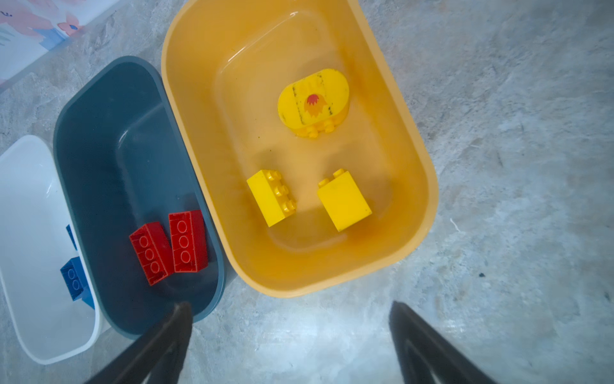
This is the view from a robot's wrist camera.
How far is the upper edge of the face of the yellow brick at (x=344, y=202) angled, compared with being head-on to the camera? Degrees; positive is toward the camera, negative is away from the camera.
6
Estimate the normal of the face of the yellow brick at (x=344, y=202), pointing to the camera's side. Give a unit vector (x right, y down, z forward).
x=-0.21, y=0.06, z=-0.98
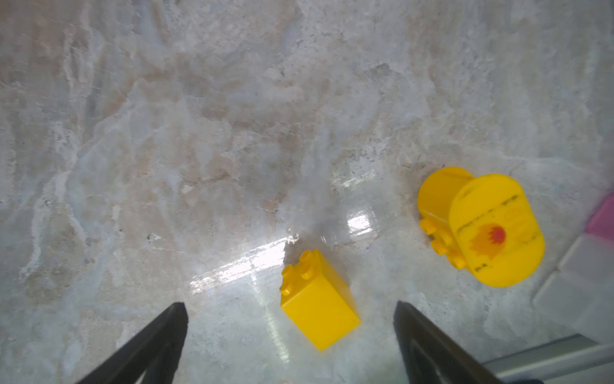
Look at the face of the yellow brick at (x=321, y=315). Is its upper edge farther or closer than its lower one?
Closer.
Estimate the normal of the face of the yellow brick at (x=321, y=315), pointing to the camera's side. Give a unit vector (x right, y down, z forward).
x=0.03, y=0.22, z=-0.98
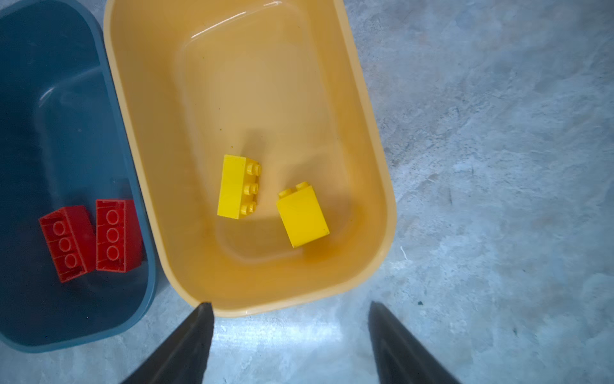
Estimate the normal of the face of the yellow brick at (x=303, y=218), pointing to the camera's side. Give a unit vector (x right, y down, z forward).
x=-0.05, y=0.05, z=-1.00
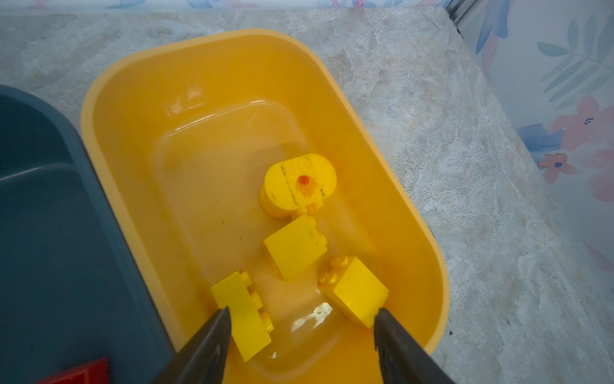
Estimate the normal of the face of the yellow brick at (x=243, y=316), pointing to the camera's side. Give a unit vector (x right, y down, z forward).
x=0.32, y=-0.32, z=-0.89
